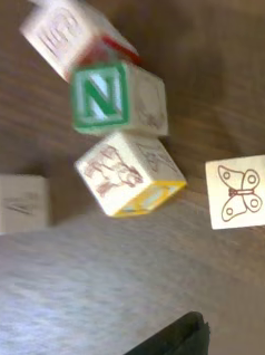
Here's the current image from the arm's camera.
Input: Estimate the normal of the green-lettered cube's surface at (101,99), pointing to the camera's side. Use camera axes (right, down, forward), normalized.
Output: (-0.60, -0.04, -0.80)
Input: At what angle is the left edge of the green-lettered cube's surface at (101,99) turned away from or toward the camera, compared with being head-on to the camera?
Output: 41 degrees away
